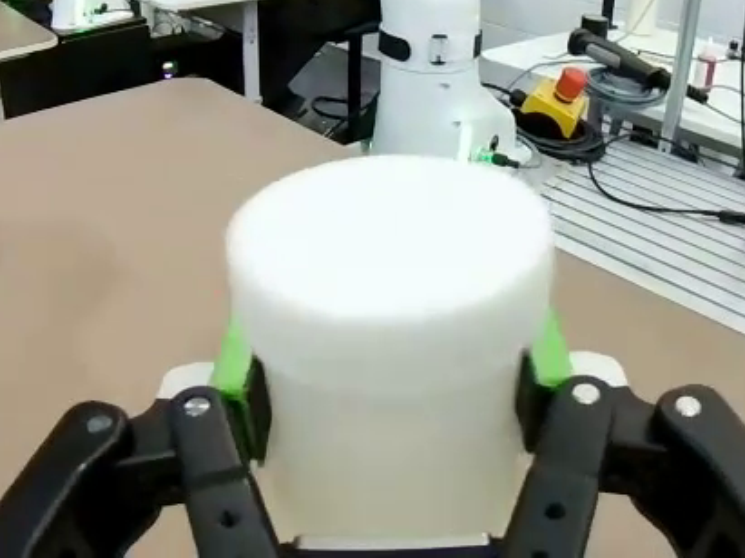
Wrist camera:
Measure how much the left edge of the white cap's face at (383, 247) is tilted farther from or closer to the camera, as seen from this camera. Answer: 3° farther from the camera
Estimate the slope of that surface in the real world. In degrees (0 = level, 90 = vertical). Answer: 2°
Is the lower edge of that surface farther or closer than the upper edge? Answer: Closer
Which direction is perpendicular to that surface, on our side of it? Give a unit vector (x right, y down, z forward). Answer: x=-0.04, y=-0.82, z=-0.57
